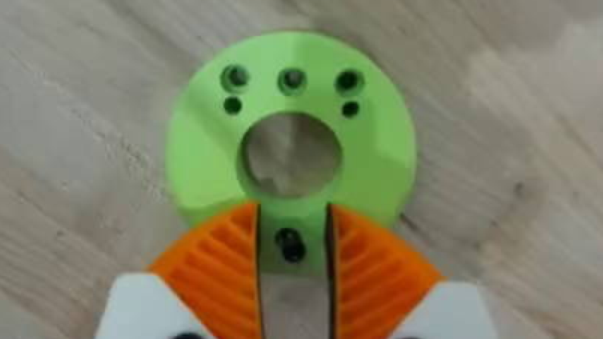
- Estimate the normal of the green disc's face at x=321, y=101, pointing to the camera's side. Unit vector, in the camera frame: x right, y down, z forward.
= x=0.01, y=0.22, z=-0.98
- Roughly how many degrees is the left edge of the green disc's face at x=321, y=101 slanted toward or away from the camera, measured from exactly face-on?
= 3° toward
